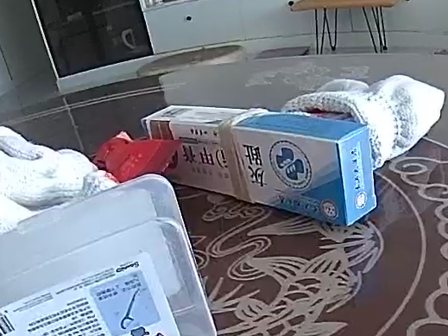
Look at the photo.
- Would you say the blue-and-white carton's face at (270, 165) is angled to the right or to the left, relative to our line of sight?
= Left.
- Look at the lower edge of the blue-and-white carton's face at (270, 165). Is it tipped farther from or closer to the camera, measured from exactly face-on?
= Farther.
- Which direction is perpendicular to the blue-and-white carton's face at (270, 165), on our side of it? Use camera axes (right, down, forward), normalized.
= [-0.72, 0.41, -0.56]
